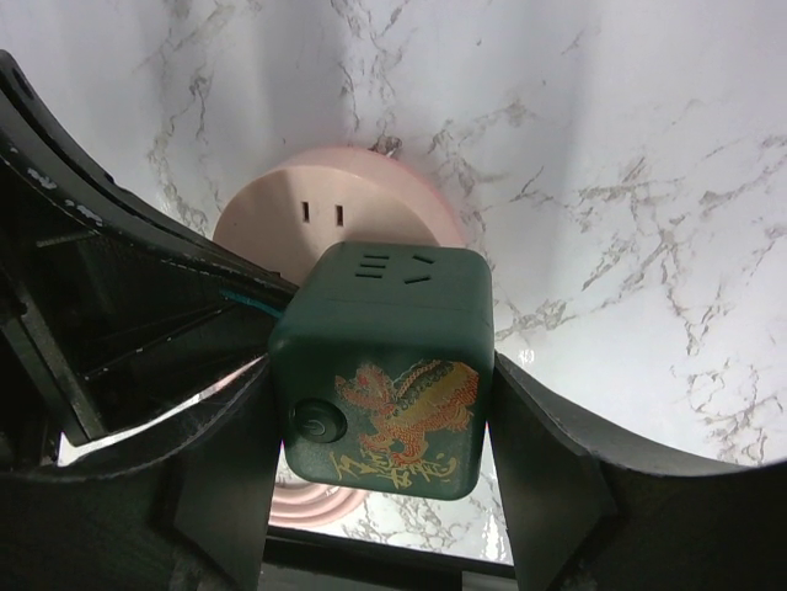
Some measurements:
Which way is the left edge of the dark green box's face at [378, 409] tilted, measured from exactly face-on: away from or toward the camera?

Away from the camera.

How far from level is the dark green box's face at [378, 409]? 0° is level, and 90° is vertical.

3°.

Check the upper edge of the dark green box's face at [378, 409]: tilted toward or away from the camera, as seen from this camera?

Toward the camera.

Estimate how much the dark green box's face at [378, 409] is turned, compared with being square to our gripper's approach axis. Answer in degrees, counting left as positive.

10

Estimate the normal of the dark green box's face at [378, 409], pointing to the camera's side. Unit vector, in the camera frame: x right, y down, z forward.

x=-0.14, y=0.41, z=-0.90

